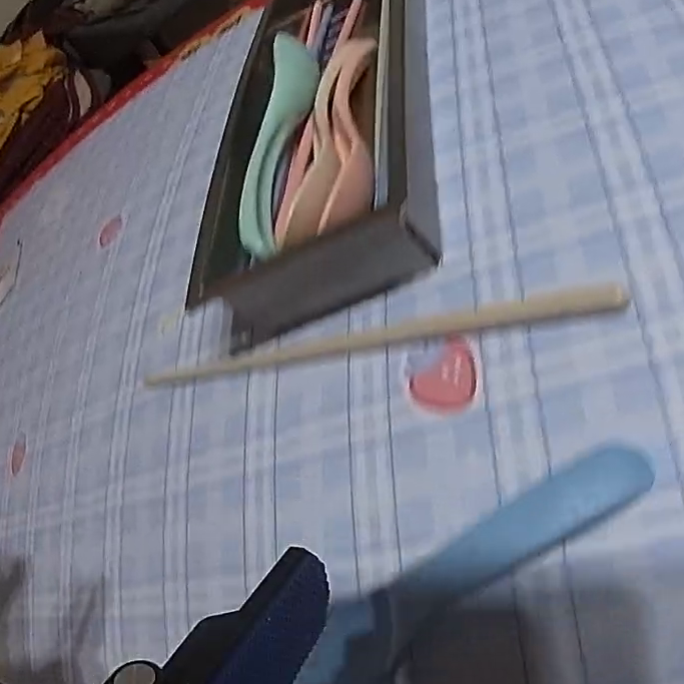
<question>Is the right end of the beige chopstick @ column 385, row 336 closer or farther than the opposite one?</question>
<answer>Closer</answer>
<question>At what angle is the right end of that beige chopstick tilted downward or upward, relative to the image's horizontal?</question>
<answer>Up by 10 degrees</answer>
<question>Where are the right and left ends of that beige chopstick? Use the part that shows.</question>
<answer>column 629, row 295 and column 146, row 384</answer>
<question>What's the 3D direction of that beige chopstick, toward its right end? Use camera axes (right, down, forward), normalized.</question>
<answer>x=0.81, y=-0.15, z=-0.57</answer>
